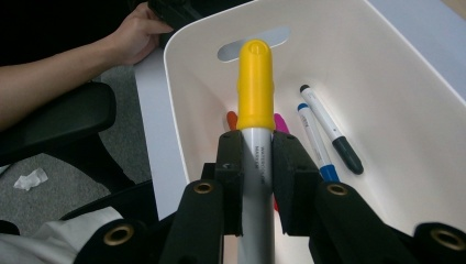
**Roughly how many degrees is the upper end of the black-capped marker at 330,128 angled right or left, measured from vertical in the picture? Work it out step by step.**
Ends: upper 302,85; lower 360,174
Result: 33 deg left.

